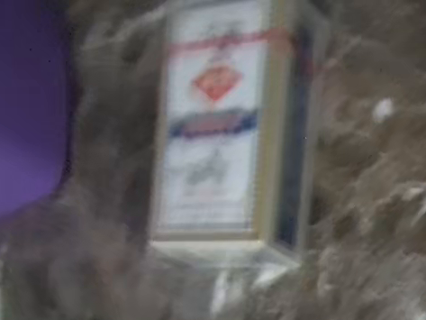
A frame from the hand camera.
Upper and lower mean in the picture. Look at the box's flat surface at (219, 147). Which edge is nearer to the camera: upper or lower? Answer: the lower edge
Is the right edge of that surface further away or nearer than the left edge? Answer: nearer
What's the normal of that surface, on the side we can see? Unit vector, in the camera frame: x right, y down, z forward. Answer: (-0.76, -0.37, -0.53)
